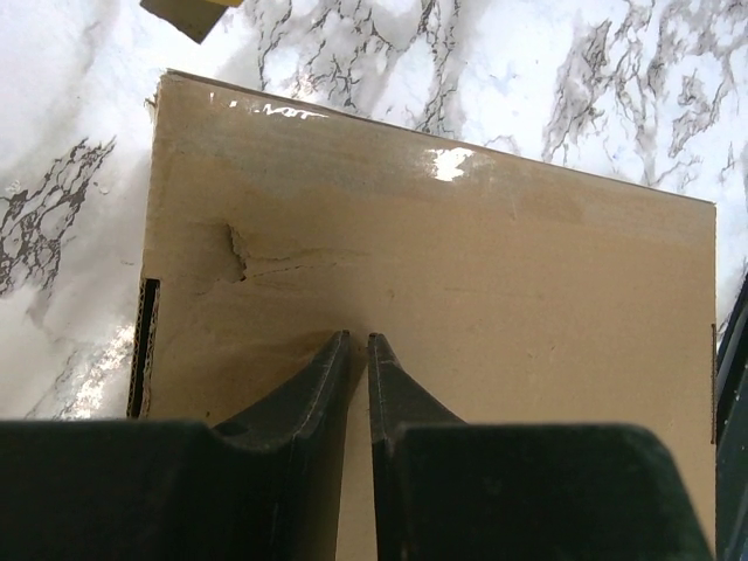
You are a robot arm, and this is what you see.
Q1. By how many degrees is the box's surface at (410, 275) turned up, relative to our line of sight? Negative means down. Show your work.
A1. Normal (right, down, forward): x=0.37, y=-0.02, z=-0.93
Result: 2

